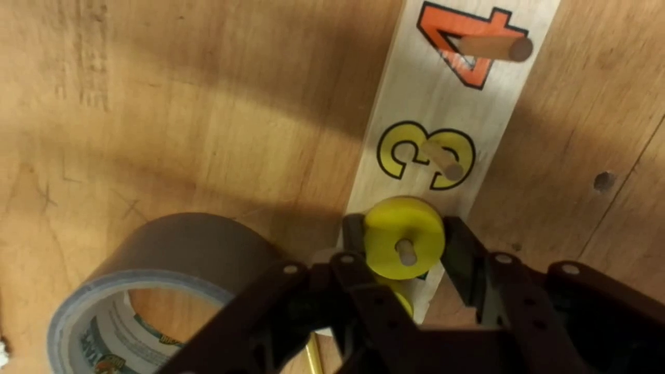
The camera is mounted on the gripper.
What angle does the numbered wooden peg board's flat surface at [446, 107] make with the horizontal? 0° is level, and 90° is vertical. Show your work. Normal (right, down, forward): (0.00, 0.37, -0.93)
Up: (0.00, 0.38, -0.93)
Result: 0°
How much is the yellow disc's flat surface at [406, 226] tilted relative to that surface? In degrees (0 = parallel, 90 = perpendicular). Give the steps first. Normal (right, down, forward): (-0.09, 0.30, -0.95)
Other normal: (0.00, 0.37, -0.93)
Result: 7°
